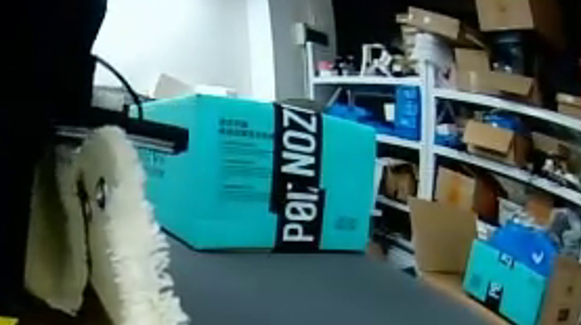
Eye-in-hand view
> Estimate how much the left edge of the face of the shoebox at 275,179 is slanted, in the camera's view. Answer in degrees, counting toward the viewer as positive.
33
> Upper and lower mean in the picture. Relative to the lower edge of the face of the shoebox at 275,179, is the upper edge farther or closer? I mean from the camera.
closer
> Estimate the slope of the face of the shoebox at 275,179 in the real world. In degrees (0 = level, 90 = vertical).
88 degrees
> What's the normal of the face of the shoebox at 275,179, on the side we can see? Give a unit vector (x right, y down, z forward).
[0.57, 0.11, -0.82]
